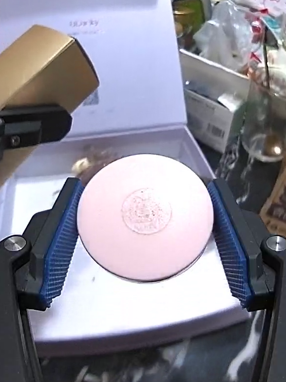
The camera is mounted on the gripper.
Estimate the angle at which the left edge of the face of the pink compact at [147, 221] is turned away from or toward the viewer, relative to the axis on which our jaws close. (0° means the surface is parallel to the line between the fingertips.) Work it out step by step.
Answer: Normal (right, down, forward): (-0.05, -0.36, -0.93)
Line between the fingertips: (1.00, 0.00, -0.01)
Result: Away by 2°.
